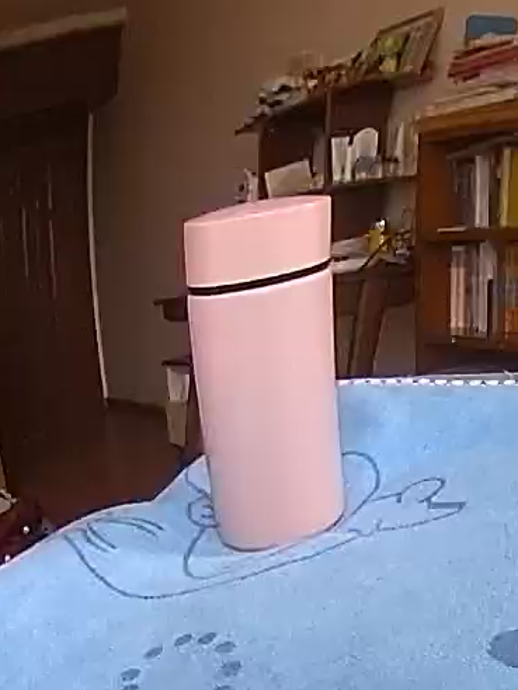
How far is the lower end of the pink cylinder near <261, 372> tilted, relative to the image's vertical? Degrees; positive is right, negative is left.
5
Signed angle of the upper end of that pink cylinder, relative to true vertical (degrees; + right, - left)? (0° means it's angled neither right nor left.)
2
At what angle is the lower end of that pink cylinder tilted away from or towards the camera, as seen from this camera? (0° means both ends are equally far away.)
16 degrees away from the camera
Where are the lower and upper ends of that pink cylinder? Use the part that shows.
<281, 544> and <253, 202>
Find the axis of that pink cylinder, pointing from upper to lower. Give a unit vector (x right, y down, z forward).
[0.14, 0.96, 0.24]
